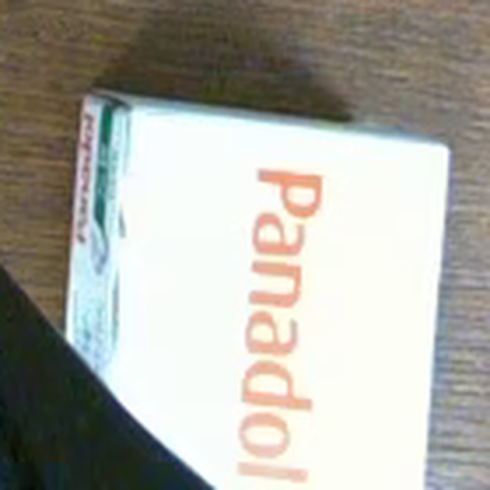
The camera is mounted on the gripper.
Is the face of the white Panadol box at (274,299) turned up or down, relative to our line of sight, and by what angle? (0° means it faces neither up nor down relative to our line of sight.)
down by 14 degrees
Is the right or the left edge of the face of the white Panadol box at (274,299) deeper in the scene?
right
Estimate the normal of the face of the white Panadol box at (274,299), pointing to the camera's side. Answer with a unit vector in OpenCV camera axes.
[0.39, 0.18, -0.90]
